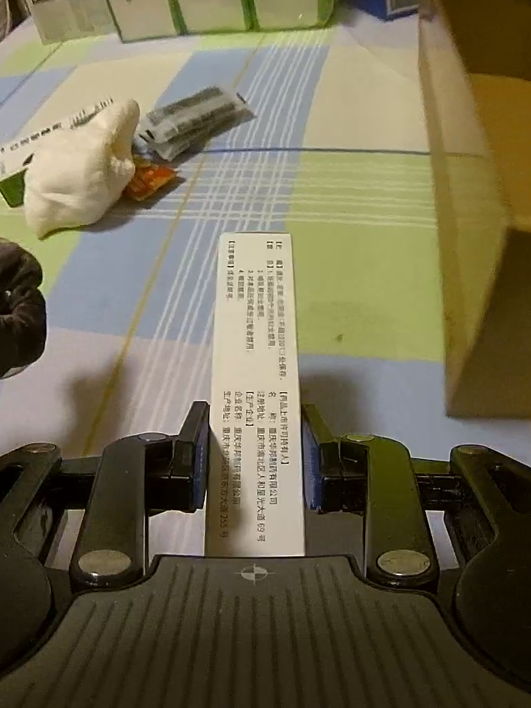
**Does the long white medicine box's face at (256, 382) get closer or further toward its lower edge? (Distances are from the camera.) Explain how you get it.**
Normal (right, down, forward): [0.01, -0.49, -0.87]
Result: Closer.

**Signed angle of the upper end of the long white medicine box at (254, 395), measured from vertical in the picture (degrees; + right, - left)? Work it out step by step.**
Ends: upper (252, 232); lower (257, 557)
Result: -1

